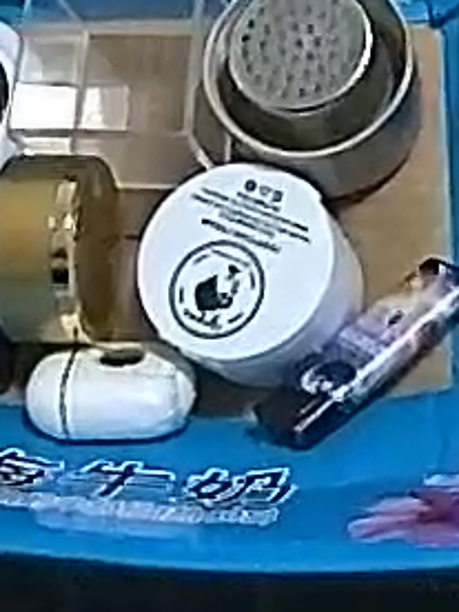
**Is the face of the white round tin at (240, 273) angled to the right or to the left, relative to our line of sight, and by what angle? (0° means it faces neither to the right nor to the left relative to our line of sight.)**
Left by 21 degrees

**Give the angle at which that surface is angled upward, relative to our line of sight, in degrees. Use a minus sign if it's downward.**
19

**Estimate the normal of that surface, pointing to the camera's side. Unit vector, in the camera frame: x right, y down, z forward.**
[-0.35, -0.28, -0.90]

